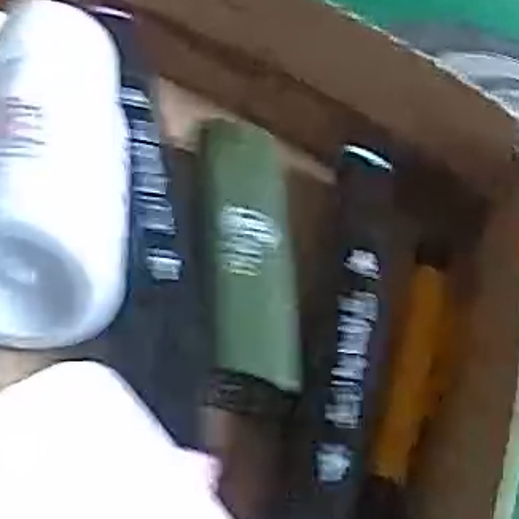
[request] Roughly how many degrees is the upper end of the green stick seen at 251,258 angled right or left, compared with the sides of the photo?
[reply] left by 5°
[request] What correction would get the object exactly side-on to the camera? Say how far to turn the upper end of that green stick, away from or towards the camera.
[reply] turn it towards the camera by 49°
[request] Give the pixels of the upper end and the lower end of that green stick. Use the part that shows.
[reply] 235,119 and 257,398
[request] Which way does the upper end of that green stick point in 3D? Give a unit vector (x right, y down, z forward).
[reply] (-0.03, -0.67, 0.74)
